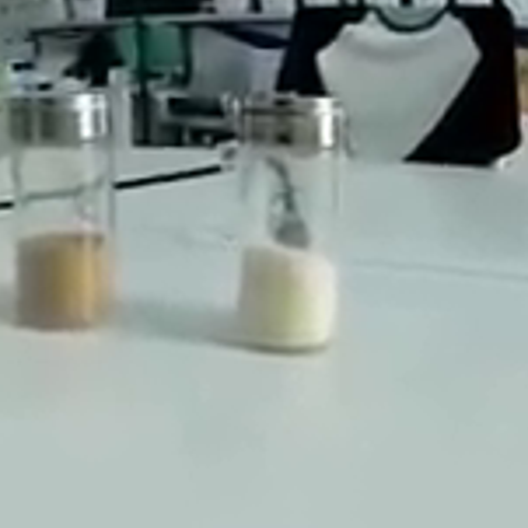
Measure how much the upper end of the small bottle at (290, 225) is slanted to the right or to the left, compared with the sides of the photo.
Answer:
To the right by 1 degree
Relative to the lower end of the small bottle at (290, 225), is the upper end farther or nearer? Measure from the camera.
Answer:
Nearer
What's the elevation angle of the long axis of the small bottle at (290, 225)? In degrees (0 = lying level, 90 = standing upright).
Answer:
89 degrees
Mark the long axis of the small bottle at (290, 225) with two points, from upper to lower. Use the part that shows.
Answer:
(290, 97) and (284, 352)
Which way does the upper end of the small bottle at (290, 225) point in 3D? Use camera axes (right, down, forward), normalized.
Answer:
[0.03, -0.97, -0.26]
